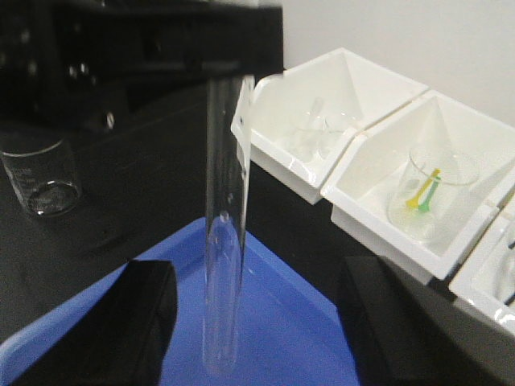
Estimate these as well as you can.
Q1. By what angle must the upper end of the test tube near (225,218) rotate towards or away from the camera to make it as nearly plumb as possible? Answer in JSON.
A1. {"turn": "towards", "degrees": 8}

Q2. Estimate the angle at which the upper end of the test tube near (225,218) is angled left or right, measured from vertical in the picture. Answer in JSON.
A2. {"direction": "right", "degrees": 2}

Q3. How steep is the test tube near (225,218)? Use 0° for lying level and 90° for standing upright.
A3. 82 degrees

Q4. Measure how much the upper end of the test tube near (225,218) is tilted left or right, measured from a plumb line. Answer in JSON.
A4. {"direction": "none", "degrees": 0}

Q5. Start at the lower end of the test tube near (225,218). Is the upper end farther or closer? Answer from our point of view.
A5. closer

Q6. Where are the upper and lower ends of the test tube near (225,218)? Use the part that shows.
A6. (230,75) and (219,374)

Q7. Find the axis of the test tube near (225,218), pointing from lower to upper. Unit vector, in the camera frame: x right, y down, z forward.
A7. x=0.07, y=-0.81, z=-0.58

